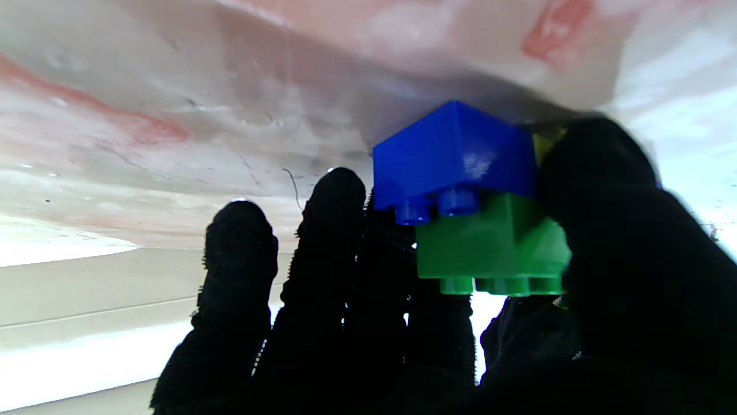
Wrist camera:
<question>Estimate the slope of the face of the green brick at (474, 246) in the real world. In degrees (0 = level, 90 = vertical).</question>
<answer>80 deg</answer>
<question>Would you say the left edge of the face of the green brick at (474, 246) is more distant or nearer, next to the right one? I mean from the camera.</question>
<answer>more distant</answer>
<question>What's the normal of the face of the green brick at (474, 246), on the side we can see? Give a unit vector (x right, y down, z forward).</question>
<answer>(-0.69, 0.01, -0.73)</answer>
